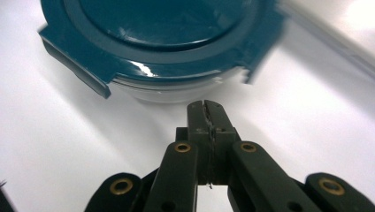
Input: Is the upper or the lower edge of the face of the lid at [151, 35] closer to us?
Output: lower
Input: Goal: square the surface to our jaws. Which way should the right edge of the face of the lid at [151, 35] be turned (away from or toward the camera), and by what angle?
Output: turn it 3 degrees toward the camera
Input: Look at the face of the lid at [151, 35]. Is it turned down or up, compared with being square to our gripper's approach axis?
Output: up
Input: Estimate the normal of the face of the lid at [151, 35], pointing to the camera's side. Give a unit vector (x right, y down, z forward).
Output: [0.06, -0.32, -0.95]
